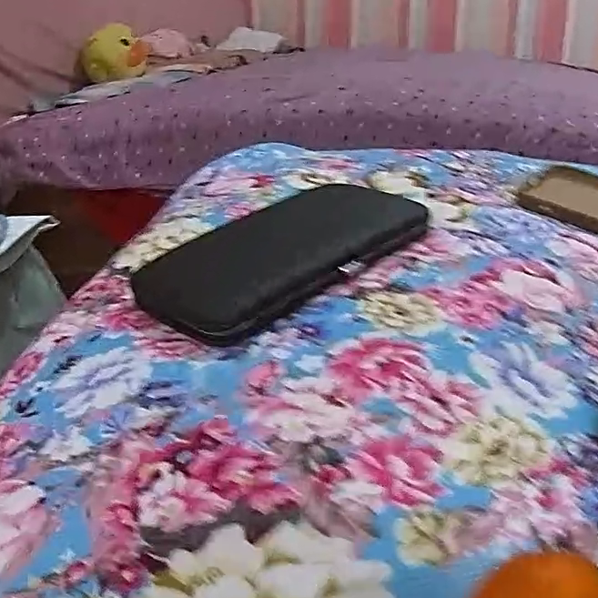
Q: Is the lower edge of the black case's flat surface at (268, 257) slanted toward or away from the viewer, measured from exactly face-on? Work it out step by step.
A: Normal (right, down, forward): x=-0.05, y=-0.84, z=-0.54
Result: Toward the viewer
